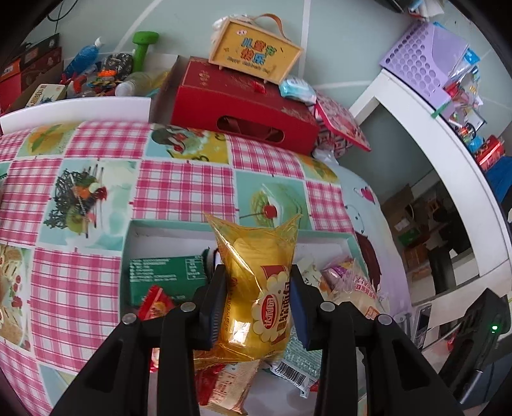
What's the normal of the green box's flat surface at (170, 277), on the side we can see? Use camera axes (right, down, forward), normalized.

[0.42, -0.52, -0.74]

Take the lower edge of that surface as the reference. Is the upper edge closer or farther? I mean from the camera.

Farther.

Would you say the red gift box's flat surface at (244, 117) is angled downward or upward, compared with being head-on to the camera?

Downward.

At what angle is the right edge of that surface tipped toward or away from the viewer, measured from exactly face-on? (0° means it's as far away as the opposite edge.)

16° away from the viewer.

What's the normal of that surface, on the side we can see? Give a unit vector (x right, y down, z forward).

[0.32, 0.62, -0.71]

